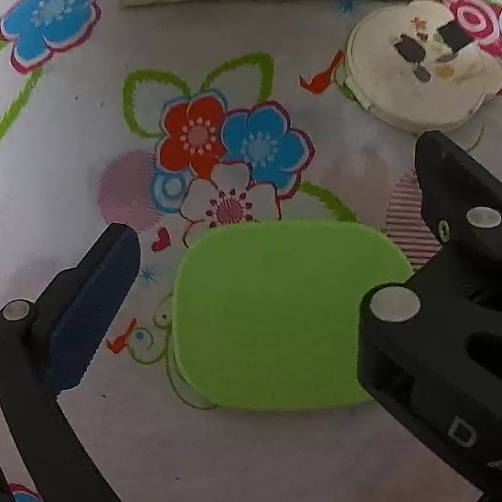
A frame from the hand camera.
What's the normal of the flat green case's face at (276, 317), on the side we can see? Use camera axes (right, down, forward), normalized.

x=-0.07, y=-0.19, z=-0.98

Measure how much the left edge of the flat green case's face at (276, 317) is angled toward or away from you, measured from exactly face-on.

away from me by 1°

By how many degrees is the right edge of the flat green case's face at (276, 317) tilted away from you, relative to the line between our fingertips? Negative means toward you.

2

